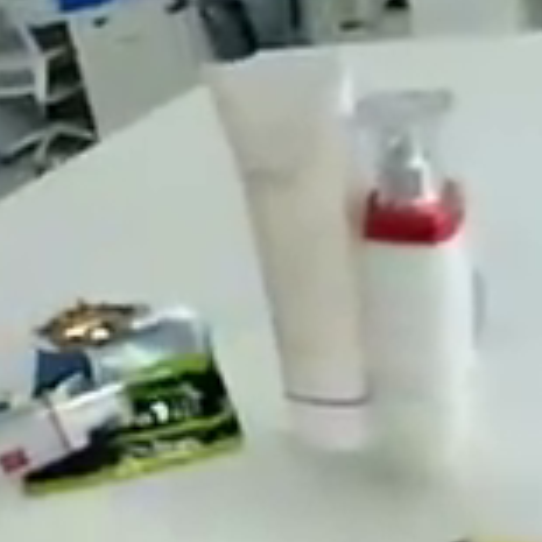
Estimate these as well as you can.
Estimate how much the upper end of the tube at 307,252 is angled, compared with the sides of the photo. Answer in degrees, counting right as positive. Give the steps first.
Ends: upper 275,53; lower 329,452
Result: -8

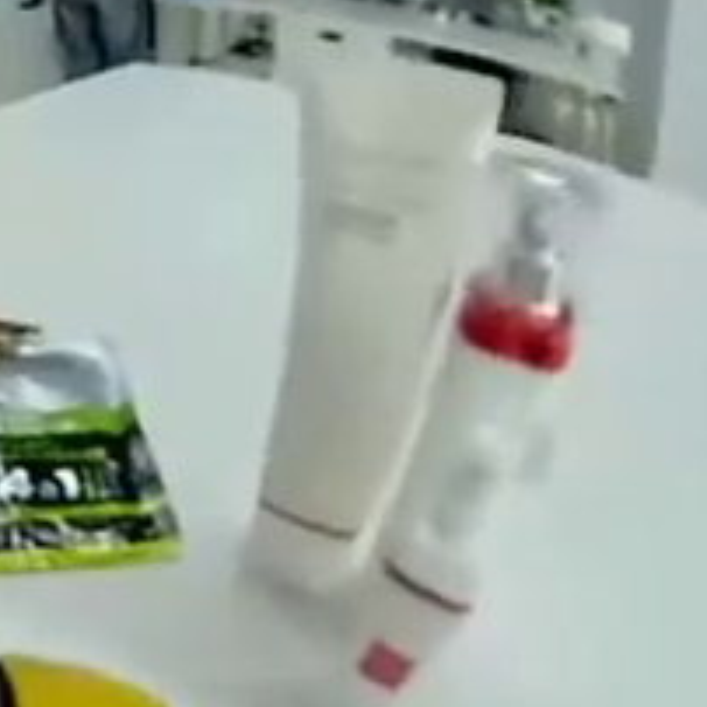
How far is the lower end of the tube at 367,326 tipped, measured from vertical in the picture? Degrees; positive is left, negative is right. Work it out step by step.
Ends: lower 289,585; upper 404,59
Result: 12

